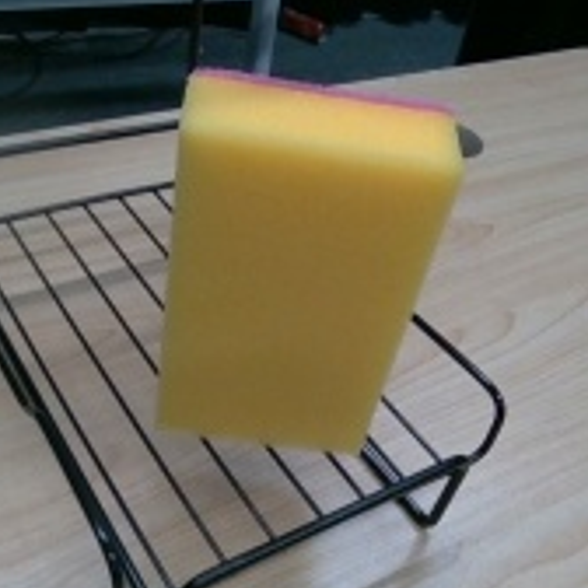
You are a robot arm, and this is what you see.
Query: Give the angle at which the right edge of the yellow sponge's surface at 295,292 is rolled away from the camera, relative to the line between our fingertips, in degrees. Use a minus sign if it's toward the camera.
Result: -6
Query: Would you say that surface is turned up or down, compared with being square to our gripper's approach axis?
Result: Down
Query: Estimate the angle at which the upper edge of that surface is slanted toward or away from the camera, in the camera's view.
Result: Toward by 36°
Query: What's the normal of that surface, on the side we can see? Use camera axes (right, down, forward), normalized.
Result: x=-0.03, y=0.59, z=-0.81
